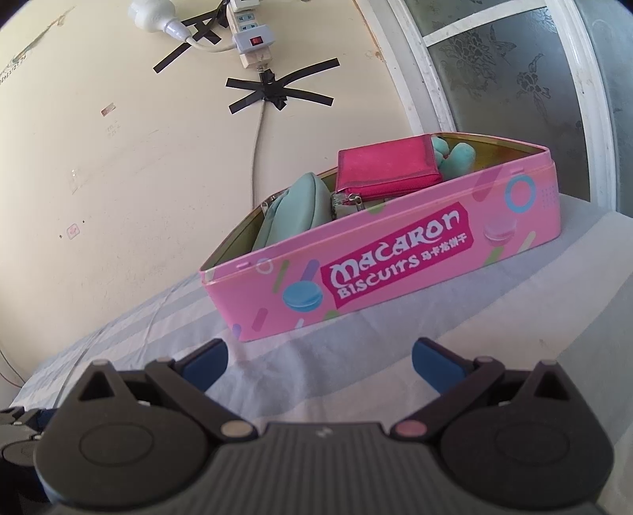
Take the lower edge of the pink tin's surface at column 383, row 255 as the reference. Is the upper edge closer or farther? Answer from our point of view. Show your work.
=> Normal (right, down, forward): (-0.06, 0.43, -0.90)
Result: closer
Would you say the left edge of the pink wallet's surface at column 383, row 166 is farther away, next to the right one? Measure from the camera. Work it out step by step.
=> Normal (right, down, forward): (-0.40, -0.46, -0.79)
Result: yep
